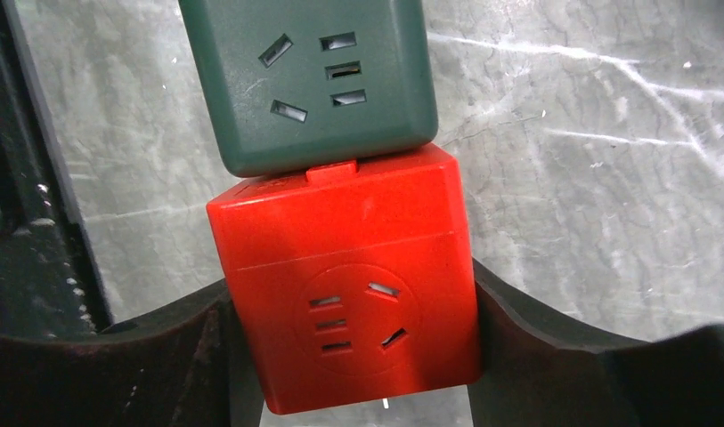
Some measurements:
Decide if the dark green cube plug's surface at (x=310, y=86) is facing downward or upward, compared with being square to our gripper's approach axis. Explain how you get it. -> Normal (right, down, forward): x=-0.02, y=0.19, z=-0.98
Fingers: x=0.04, y=-0.77, z=0.64
Result: Up
